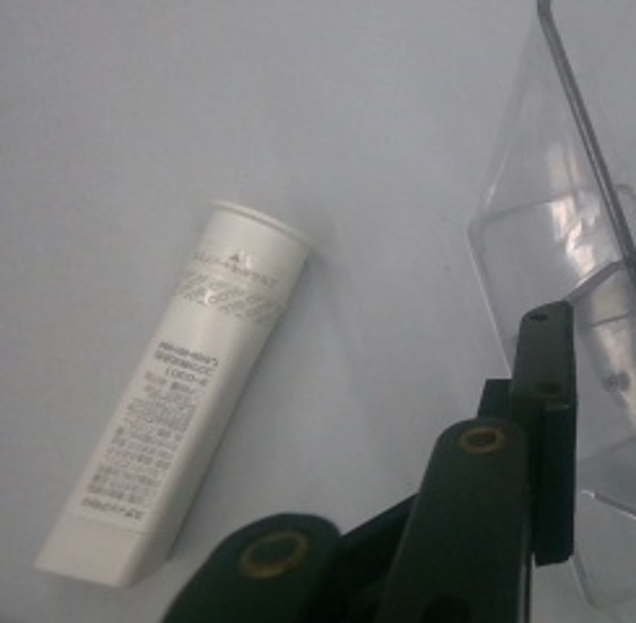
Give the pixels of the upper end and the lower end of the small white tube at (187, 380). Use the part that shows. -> (266, 216) and (90, 580)
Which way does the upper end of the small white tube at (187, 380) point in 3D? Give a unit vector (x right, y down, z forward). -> x=0.38, y=-0.92, z=0.07
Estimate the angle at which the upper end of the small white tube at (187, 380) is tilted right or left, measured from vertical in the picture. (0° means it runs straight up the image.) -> 26 deg right
